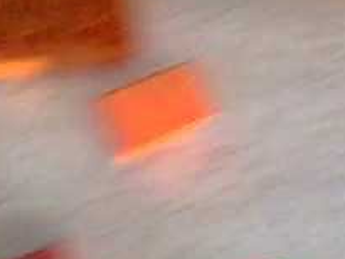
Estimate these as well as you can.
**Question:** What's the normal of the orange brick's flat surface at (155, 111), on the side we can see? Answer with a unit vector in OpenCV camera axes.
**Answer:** (0.08, -0.08, -0.99)

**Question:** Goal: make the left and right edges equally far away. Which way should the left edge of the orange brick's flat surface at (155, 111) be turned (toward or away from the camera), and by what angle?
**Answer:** turn it away from the camera by 3°

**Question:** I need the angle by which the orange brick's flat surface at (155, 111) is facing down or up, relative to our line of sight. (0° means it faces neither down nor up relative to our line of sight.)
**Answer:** up by 6°

